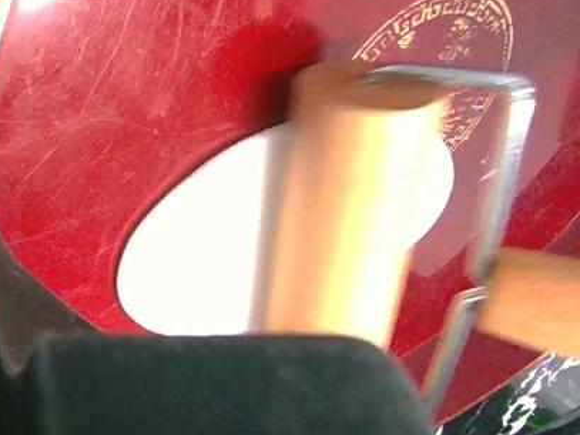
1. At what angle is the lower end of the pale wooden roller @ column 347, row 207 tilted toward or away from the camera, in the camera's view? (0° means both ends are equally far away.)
away from the camera by 29°
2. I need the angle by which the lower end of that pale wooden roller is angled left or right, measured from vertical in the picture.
left by 11°
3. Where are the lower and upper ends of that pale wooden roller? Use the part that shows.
column 318, row 348 and column 375, row 65
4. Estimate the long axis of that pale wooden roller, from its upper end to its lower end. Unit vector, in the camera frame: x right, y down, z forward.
[-0.14, 0.86, 0.50]
